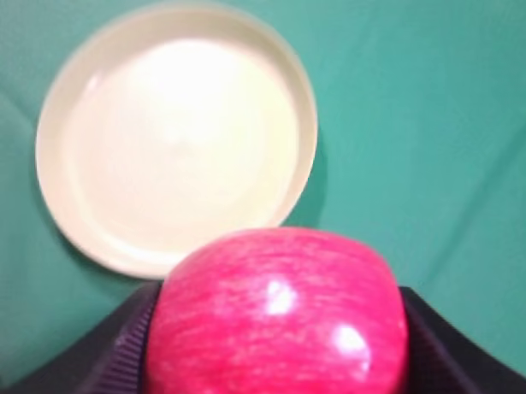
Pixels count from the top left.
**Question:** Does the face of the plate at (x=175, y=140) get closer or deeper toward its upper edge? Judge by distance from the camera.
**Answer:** Deeper.

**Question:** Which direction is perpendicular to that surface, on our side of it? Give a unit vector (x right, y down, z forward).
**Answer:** (-0.04, -0.28, -0.96)

